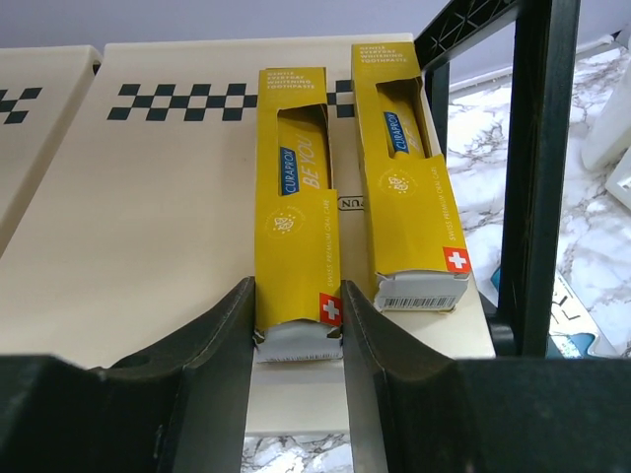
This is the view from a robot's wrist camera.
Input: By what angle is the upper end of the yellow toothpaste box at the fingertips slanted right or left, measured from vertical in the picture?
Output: left by 3 degrees
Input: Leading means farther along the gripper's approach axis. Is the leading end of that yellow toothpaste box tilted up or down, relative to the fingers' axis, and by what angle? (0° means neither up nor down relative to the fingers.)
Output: up by 3 degrees
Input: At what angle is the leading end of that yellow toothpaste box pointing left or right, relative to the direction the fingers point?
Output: left by 4 degrees
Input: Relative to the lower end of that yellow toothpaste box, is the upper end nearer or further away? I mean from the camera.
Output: further away
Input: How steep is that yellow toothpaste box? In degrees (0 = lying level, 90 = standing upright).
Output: 3 degrees
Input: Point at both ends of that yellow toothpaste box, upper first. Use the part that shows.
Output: (290, 68) and (303, 360)
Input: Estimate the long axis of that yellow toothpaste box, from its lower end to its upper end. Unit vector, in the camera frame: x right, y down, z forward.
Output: x=-0.06, y=-0.79, z=0.61
